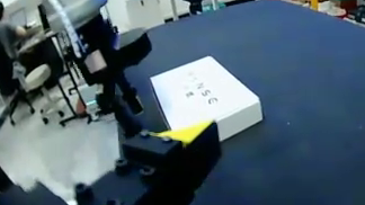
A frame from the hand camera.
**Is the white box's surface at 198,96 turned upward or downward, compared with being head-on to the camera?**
up

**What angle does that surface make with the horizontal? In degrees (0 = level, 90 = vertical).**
1 degree

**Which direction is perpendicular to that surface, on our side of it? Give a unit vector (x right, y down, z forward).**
(-0.28, -0.78, -0.56)

